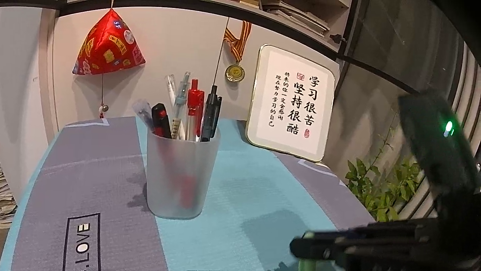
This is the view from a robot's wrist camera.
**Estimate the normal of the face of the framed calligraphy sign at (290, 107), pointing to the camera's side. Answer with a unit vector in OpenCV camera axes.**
[0.22, -0.03, -0.98]

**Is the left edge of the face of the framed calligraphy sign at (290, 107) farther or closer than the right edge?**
closer

